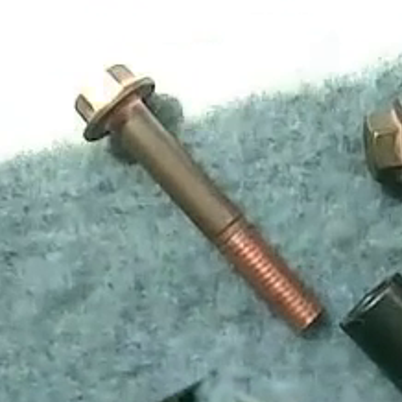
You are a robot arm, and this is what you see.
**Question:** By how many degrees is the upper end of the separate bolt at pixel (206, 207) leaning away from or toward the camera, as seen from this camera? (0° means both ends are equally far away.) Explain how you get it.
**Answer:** Ends: upper (92, 81); lower (316, 326)
Axis, lower to upper (right, down, forward): [-0.67, -0.73, 0.12]
Result: Away from the camera by 7°

